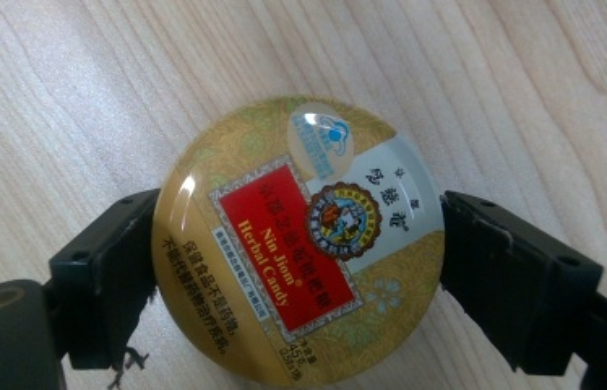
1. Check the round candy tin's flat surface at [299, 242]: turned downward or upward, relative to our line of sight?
down
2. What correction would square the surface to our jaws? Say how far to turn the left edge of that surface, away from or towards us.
turn it away from us by 3 degrees
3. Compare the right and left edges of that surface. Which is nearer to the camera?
left
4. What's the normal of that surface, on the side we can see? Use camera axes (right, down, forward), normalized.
[0.17, 0.07, -0.98]
